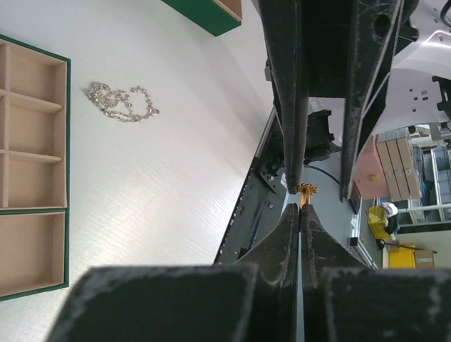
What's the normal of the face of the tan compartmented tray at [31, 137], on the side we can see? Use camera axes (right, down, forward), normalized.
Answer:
[0.75, -0.16, -0.64]
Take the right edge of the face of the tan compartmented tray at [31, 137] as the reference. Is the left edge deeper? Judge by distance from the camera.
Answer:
No
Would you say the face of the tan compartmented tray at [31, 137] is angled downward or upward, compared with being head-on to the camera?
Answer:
Upward
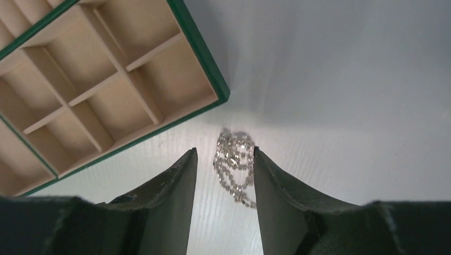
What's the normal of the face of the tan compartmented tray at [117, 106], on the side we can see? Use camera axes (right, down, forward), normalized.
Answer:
[-0.11, 0.42, -0.90]
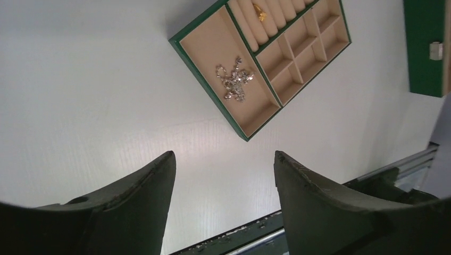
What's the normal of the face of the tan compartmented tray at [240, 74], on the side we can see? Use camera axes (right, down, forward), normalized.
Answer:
[0.43, 0.33, -0.84]
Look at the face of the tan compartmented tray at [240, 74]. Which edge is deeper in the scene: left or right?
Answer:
The right edge
